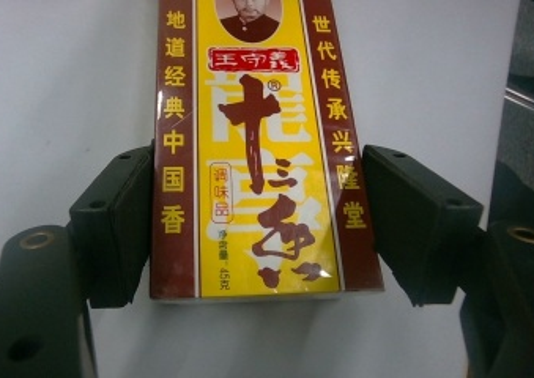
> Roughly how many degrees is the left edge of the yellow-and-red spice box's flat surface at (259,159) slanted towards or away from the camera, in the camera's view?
towards by 8°
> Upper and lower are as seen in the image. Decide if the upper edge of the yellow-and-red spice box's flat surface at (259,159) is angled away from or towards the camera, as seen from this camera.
away
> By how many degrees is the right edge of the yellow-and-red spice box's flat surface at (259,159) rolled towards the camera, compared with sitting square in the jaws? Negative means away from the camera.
-4
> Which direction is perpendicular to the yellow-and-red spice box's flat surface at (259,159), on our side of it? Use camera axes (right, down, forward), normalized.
x=0.15, y=-0.30, z=-0.94
